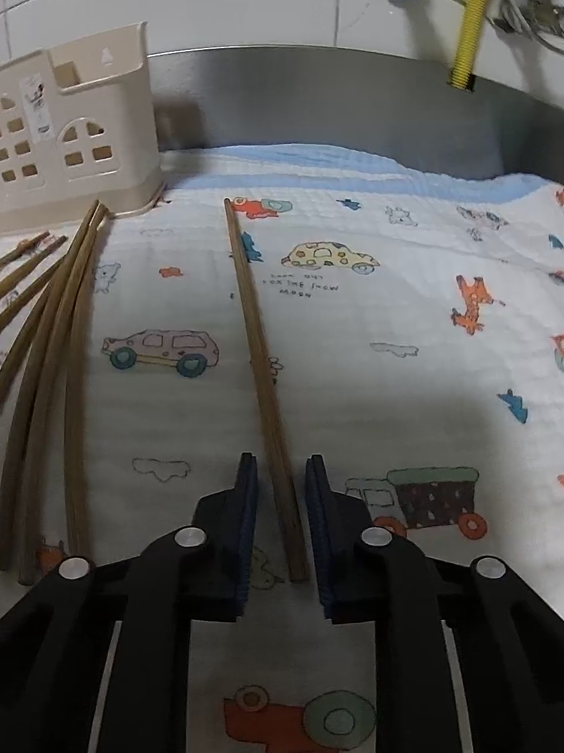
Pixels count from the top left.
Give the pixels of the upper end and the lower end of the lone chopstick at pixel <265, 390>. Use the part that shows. <230, 198> and <303, 581>
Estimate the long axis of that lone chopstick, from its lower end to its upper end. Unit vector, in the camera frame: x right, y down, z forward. (-0.18, -0.78, 0.60)
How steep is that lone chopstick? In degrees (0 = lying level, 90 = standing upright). 0 degrees
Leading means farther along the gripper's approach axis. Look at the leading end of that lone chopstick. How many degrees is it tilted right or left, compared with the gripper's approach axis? 12 degrees left
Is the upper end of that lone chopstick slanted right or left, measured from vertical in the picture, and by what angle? 11 degrees left
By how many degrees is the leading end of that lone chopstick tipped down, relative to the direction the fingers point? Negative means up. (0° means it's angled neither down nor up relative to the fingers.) -37
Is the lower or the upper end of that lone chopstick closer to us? The lower end
